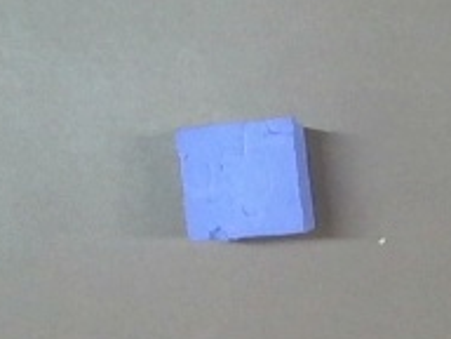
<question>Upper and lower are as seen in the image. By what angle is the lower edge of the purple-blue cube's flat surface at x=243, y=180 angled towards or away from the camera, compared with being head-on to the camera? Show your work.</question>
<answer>Normal (right, down, forward): [-0.19, -0.01, -0.98]
Result: 0°</answer>
